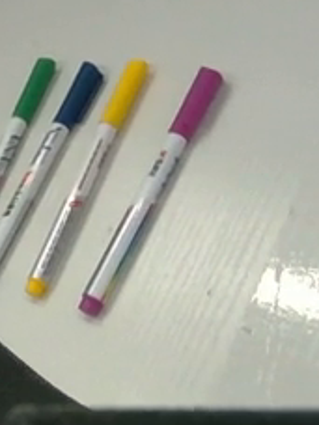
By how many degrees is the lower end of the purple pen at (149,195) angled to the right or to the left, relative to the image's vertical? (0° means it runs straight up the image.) 28° left.
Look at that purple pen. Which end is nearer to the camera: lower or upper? Lower.
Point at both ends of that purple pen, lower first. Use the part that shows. (86,314) and (213,70)
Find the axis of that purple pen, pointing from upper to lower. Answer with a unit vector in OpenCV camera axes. [-0.42, 0.86, -0.28]
